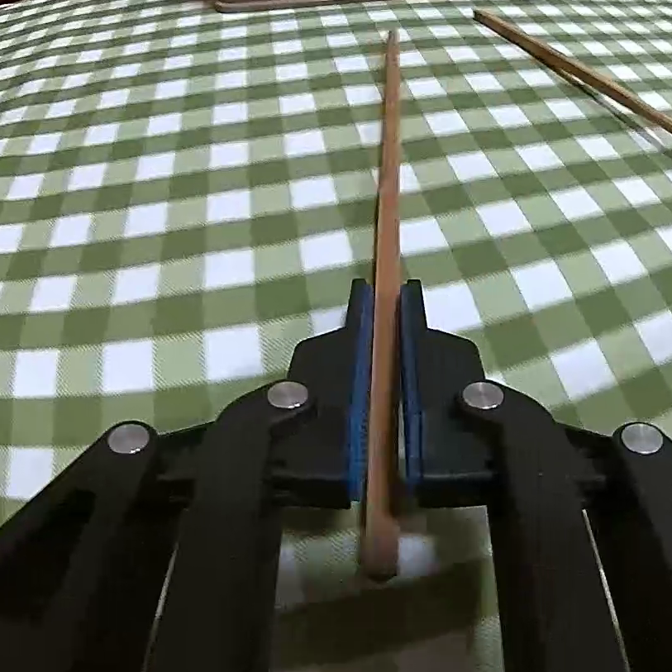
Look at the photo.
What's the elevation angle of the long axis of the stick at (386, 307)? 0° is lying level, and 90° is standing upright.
2°

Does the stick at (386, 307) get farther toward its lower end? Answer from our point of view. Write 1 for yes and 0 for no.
0

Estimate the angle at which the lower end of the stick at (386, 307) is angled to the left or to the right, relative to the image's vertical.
1° to the left

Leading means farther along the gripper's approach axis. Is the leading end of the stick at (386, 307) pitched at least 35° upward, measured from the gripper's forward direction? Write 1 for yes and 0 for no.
0

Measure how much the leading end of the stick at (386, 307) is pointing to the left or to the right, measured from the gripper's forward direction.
1° to the right

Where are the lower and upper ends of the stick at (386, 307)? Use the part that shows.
(380, 579) and (392, 30)

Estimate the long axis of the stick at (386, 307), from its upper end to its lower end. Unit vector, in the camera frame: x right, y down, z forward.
x=-0.08, y=0.82, z=-0.56

